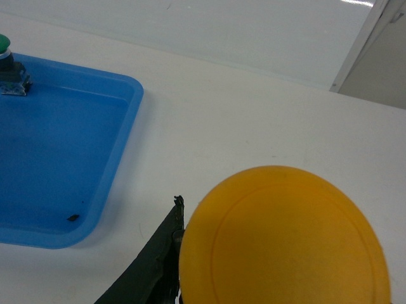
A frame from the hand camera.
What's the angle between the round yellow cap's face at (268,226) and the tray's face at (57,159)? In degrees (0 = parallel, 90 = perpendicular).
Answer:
28°
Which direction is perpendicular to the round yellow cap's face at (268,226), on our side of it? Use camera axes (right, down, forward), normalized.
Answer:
[-0.10, -0.23, -0.97]
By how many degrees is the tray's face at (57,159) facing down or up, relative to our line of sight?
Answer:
36° up
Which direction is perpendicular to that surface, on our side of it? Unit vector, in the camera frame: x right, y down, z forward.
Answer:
[0.16, -0.59, -0.79]
